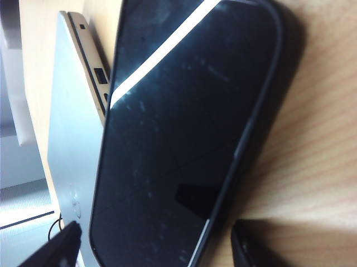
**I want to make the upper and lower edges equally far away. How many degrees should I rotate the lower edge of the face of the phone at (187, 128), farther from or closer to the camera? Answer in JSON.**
{"turn": "closer", "degrees": 10}

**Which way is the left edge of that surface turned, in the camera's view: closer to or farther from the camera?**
Farther

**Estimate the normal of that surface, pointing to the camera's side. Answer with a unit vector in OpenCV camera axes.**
(-0.75, 0.14, -0.65)

